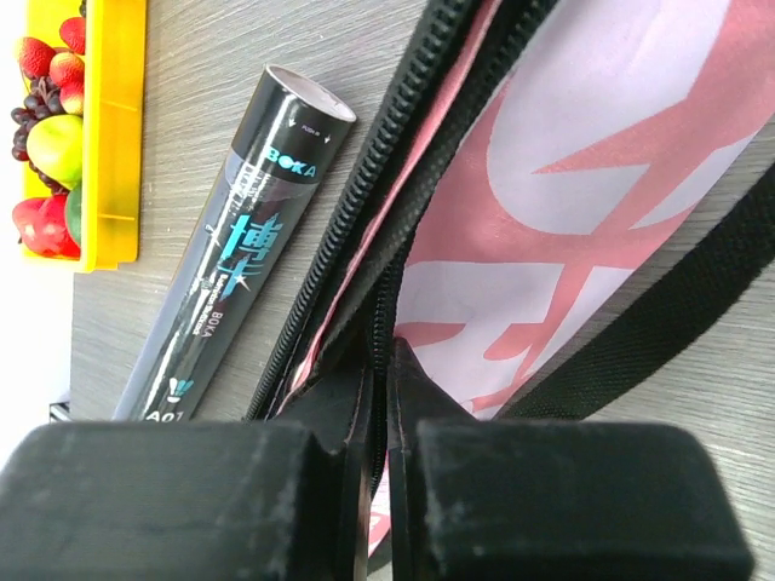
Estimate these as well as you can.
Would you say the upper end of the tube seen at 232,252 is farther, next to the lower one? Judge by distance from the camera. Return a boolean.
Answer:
false
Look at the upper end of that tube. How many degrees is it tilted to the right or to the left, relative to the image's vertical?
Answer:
25° to the right
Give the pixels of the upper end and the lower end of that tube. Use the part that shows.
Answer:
313,82 and 149,430
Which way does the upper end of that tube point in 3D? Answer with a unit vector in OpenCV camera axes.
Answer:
x=0.51, y=-0.74, z=-0.45
